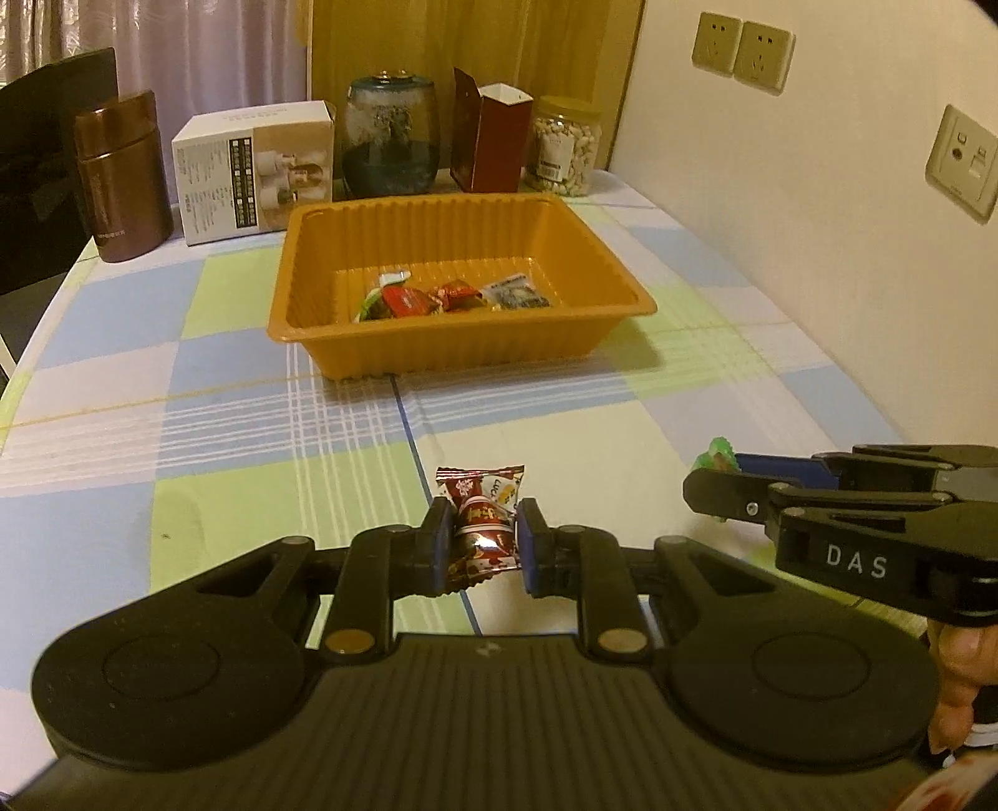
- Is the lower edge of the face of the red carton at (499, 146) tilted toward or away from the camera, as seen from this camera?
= Away from the camera
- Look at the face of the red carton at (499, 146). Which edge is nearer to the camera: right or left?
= The left edge
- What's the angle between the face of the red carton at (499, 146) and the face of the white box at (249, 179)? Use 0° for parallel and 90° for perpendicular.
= 6°
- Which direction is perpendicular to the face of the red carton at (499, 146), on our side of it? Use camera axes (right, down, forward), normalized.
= [0.29, 0.74, -0.60]
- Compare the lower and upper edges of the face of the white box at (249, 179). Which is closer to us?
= The upper edge
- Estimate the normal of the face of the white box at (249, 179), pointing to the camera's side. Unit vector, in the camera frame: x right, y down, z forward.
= [0.37, 0.69, -0.62]
